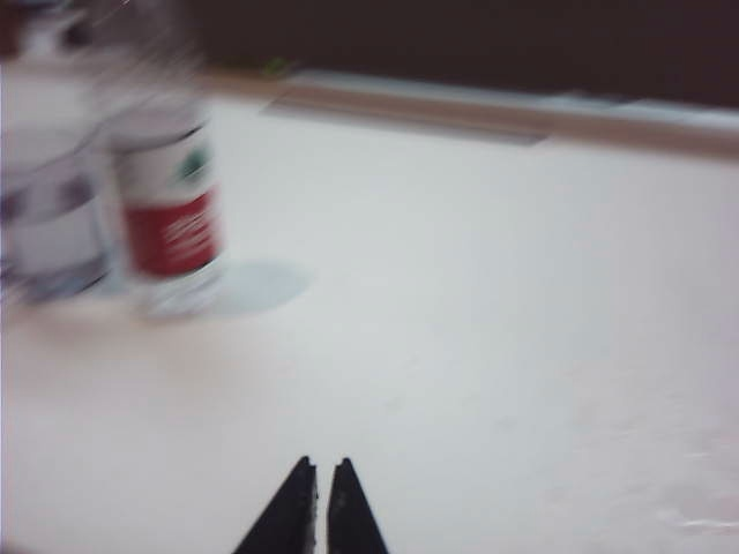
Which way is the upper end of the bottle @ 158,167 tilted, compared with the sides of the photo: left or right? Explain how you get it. Ends: upper 129,0; lower 184,314
Result: Left
